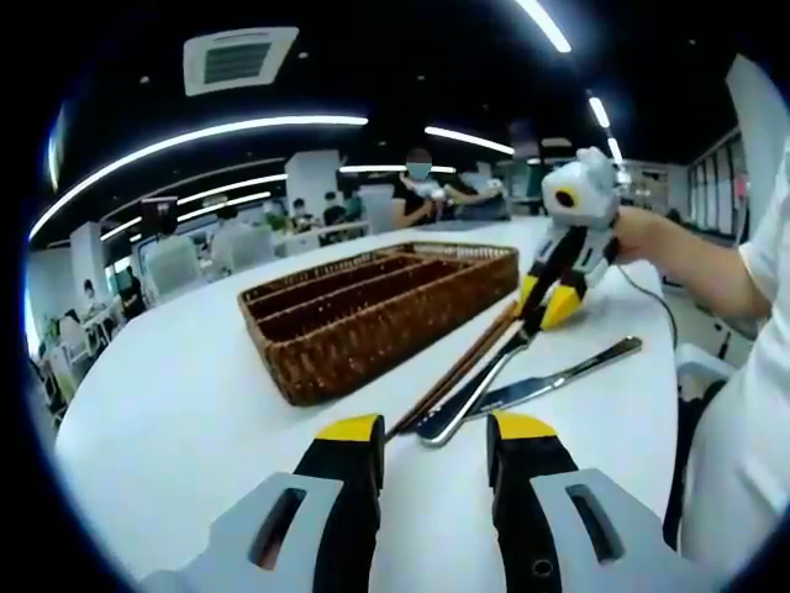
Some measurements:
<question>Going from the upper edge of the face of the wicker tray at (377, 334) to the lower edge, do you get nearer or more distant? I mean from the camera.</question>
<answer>More distant</answer>
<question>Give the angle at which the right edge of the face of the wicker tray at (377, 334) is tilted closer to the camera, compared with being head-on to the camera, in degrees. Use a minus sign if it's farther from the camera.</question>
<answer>-33</answer>
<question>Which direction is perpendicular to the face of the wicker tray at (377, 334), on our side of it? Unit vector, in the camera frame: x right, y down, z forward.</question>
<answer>[0.59, 0.09, -0.80]</answer>
